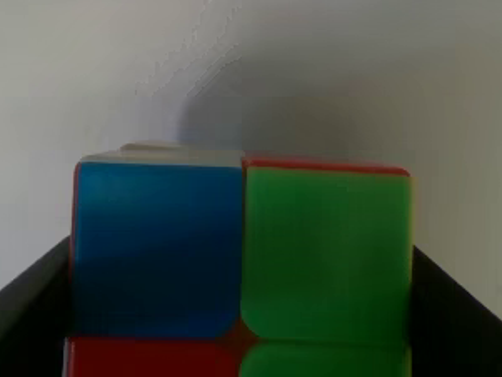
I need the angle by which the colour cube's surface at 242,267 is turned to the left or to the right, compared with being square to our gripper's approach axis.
1° right
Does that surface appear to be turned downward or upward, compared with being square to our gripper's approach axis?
up
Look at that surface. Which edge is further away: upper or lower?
lower
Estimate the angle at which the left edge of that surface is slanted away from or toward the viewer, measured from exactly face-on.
1° toward
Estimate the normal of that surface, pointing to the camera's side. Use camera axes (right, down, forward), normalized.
x=0.04, y=0.08, z=-1.00
